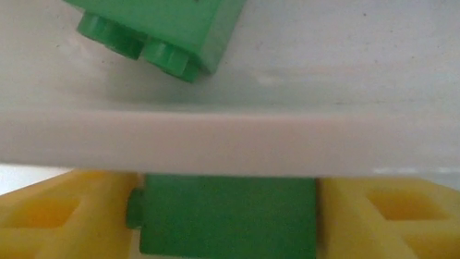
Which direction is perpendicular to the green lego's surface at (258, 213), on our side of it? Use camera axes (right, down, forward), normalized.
x=0.05, y=0.04, z=-1.00
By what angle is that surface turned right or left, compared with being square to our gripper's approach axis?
2 degrees right.
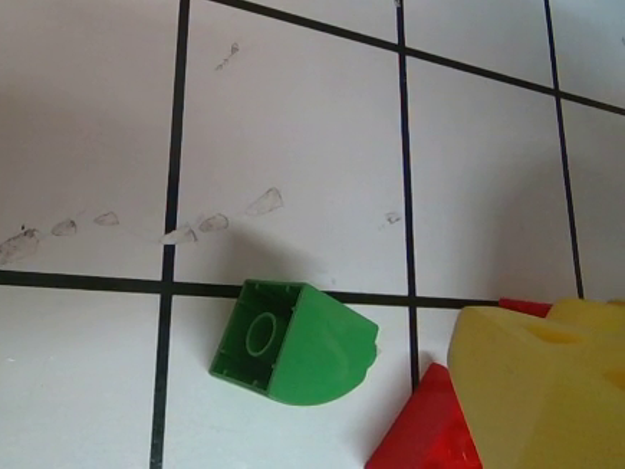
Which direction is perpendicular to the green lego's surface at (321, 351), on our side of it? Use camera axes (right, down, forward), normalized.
x=0.62, y=-0.05, z=-0.78
